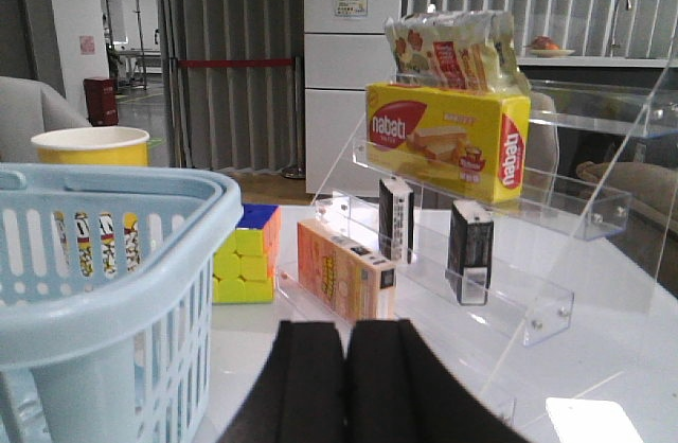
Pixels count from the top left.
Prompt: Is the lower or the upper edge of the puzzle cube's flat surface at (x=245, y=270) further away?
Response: lower

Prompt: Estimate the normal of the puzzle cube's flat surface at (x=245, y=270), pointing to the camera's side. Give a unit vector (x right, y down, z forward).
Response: (0.03, 0.40, -0.91)

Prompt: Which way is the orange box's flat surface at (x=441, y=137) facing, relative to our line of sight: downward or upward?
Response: down

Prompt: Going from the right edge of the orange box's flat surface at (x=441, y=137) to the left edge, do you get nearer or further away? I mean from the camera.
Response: further away

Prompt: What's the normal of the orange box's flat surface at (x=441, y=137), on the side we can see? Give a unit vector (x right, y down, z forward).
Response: (-0.84, 0.20, -0.51)

